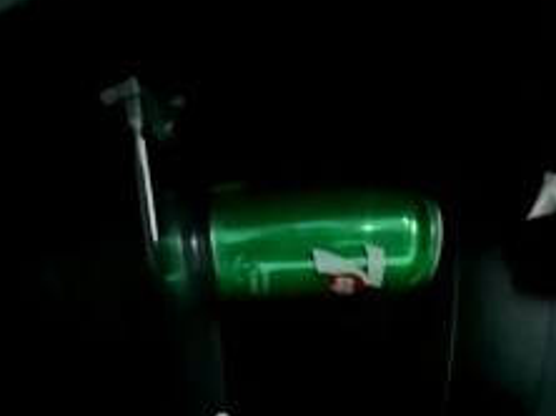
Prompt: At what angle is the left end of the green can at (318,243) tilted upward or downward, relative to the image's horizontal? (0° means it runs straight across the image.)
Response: downward by 2°

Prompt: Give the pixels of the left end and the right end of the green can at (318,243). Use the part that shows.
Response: (201,252) and (442,245)

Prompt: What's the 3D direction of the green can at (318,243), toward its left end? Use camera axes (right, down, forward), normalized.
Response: [-1.00, 0.06, -0.06]

